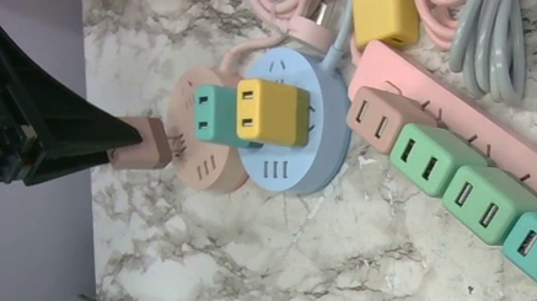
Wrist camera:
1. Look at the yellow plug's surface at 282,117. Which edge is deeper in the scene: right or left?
the right edge
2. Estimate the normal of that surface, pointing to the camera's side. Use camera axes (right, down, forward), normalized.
x=0.59, y=-0.01, z=-0.80
